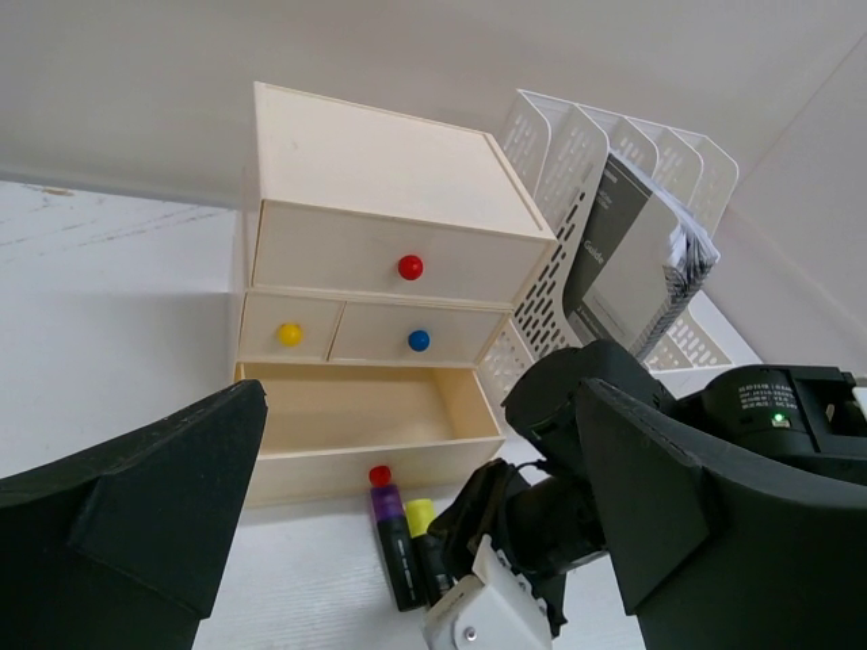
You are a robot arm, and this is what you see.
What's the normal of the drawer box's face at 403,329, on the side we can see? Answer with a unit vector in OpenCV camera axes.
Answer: [0.24, 0.73, -0.64]
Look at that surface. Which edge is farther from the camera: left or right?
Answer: the right edge
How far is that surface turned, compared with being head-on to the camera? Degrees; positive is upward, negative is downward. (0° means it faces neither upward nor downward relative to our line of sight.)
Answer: -49
